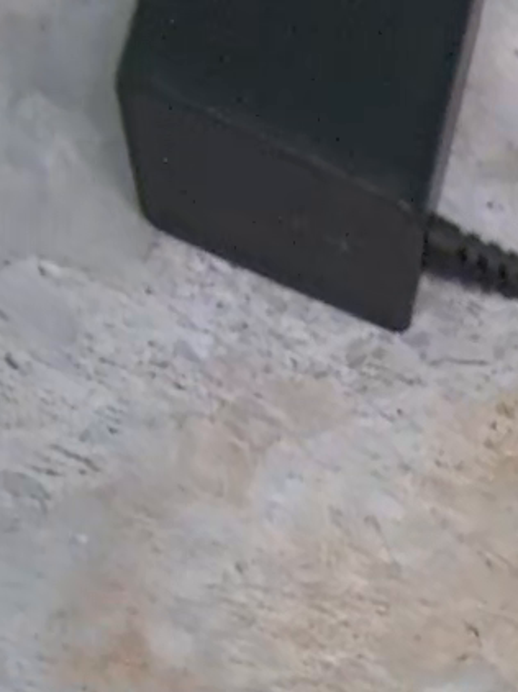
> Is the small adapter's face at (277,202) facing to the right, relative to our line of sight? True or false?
False
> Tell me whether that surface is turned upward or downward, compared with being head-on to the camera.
Down
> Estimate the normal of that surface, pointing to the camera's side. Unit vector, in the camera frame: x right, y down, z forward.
[-0.29, 0.80, -0.53]
